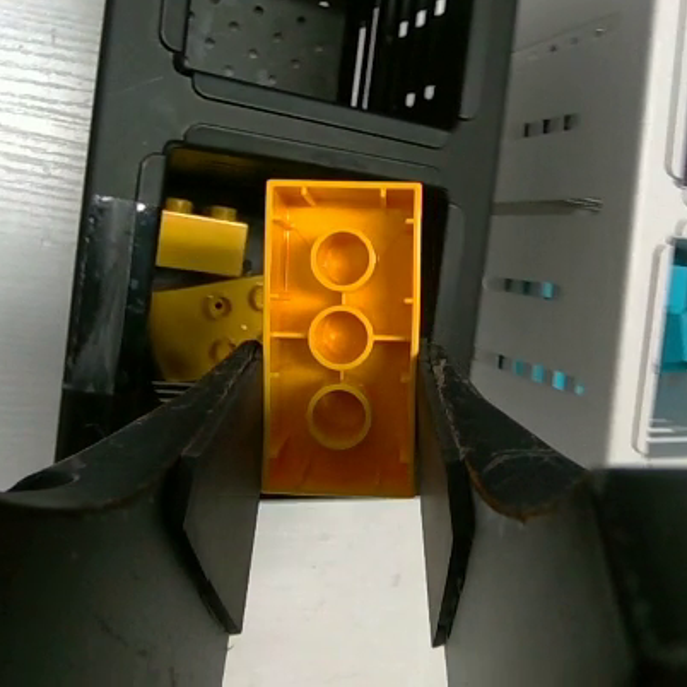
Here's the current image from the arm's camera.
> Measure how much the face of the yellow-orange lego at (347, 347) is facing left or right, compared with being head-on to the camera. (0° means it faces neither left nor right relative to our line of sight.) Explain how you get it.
Normal (right, down, forward): x=-0.05, y=-0.03, z=-1.00
Result: 3° left
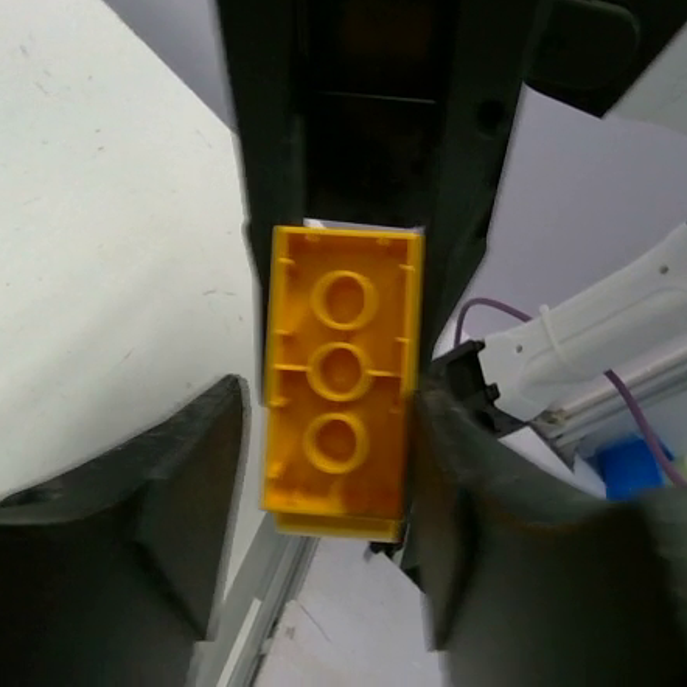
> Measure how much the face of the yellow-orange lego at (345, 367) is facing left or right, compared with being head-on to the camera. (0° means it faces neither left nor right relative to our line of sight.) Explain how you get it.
Normal (right, down, forward): x=-0.06, y=0.02, z=-1.00
Result: 3° left
